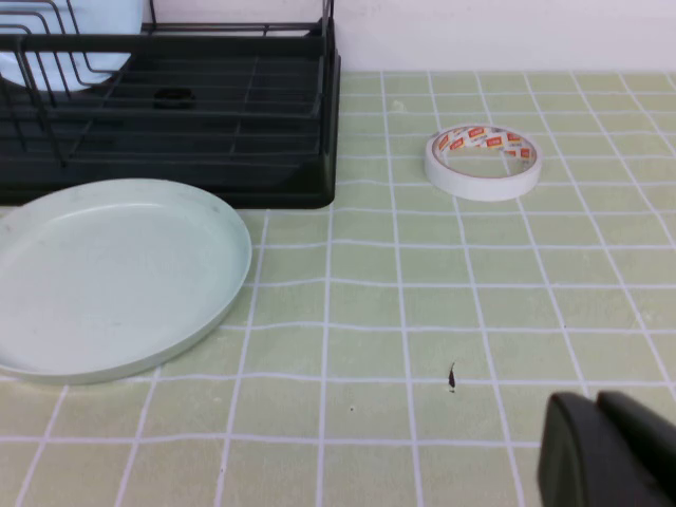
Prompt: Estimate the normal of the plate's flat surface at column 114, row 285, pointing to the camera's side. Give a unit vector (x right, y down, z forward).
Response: (0.00, -0.77, -0.64)

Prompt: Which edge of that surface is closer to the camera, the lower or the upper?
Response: The lower edge.

